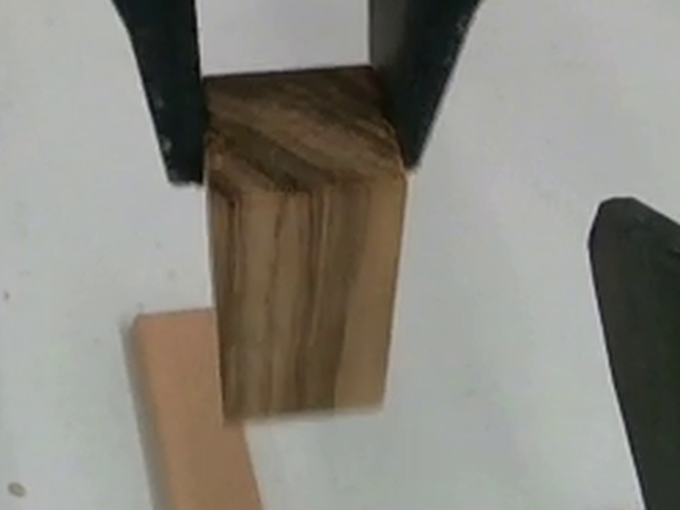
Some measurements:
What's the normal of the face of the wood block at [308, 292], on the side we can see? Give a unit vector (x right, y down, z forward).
x=0.18, y=0.75, z=-0.63

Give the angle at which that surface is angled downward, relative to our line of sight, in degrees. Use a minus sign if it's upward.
52

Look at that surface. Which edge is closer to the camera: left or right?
The left edge.

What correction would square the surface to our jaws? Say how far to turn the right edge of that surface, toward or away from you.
Turn it 9 degrees toward me.

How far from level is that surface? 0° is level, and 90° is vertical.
80 degrees.

